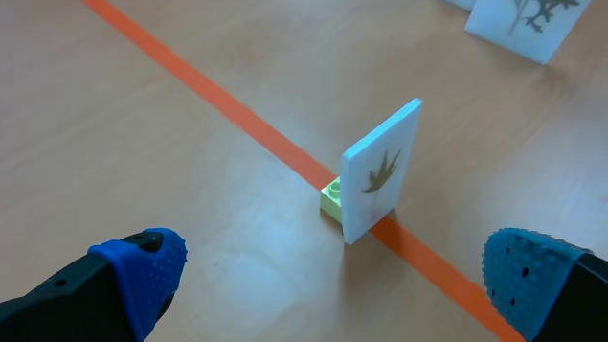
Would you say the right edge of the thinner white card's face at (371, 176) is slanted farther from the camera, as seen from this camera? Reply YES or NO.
YES
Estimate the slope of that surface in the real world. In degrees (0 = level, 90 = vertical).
83°
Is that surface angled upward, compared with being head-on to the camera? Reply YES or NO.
NO
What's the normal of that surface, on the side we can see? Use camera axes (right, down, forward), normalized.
(0.67, 0.51, -0.54)
